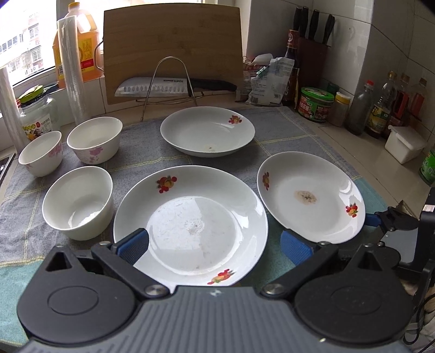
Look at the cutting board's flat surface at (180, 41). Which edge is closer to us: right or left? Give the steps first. Normal (right, down, forward): (0.37, 0.37, -0.85)
Result: the left edge
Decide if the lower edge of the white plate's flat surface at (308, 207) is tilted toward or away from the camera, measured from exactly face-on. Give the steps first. Normal (right, down, forward): (0.06, -0.72, -0.70)
Result: toward the camera
